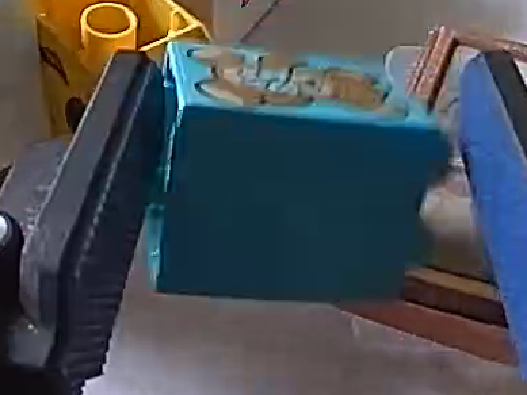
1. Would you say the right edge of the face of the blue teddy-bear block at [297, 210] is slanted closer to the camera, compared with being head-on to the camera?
no
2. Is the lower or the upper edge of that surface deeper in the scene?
lower
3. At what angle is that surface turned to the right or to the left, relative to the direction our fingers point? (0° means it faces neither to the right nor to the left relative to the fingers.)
8° right
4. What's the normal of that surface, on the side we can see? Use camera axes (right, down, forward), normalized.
[0.10, 0.60, -0.79]
